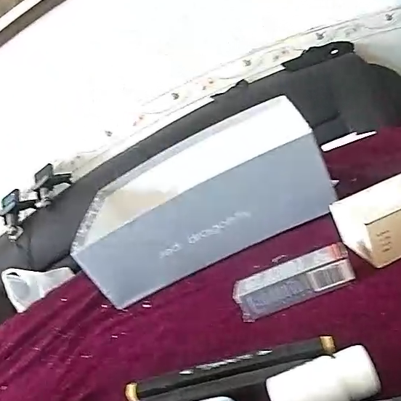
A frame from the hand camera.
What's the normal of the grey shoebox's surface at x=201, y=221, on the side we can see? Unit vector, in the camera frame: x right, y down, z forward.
[0.01, 0.45, -0.89]
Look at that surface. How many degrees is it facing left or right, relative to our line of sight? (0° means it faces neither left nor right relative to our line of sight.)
1 degree right
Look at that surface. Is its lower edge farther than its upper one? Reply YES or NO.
YES
